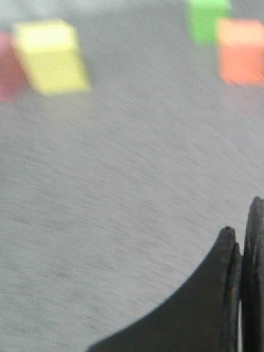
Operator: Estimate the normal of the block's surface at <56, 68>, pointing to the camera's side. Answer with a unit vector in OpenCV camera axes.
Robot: [0.15, 0.70, -0.70]
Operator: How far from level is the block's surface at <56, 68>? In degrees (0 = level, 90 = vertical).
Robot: 89 degrees
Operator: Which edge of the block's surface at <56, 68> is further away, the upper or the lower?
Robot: the lower edge
